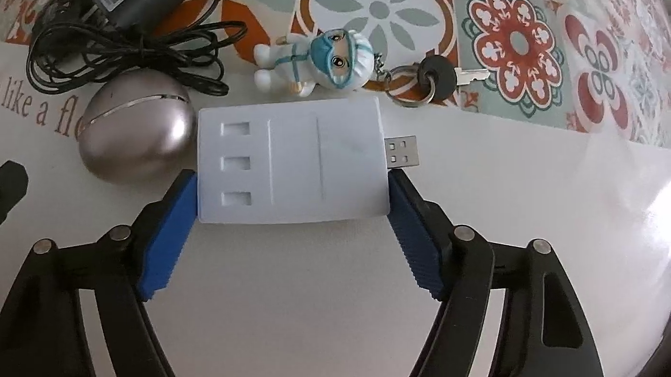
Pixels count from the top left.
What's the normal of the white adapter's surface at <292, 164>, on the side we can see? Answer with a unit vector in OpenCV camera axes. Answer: (0.03, -0.05, -1.00)
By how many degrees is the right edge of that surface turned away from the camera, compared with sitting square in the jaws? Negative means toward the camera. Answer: -7
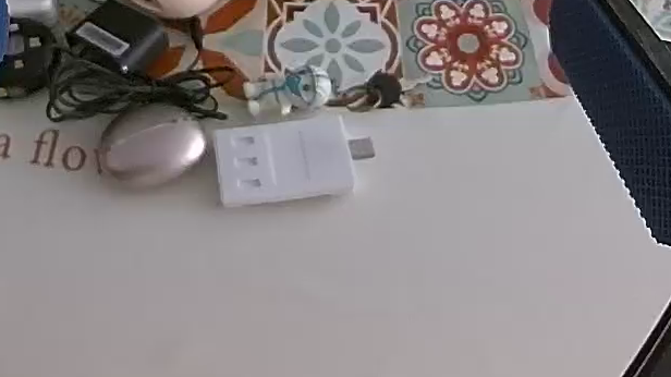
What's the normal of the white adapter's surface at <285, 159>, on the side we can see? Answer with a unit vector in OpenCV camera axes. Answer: (0.07, -0.35, -0.94)
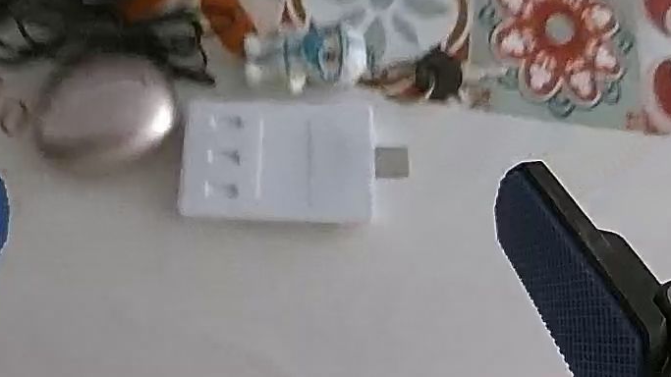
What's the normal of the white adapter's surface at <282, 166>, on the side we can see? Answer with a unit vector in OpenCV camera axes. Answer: (0.07, -0.24, -0.97)
